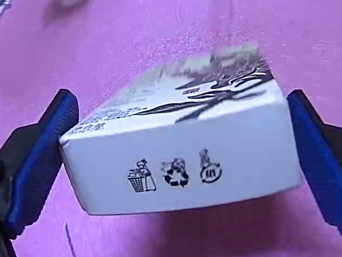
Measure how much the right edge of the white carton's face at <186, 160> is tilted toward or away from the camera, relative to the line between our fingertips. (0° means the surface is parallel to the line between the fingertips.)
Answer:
4 deg toward.
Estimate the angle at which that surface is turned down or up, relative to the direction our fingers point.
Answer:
19 deg up.
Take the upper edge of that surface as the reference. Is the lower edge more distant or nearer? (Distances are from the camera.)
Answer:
More distant.
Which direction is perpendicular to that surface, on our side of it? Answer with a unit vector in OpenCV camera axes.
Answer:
x=-0.10, y=0.29, z=-0.95
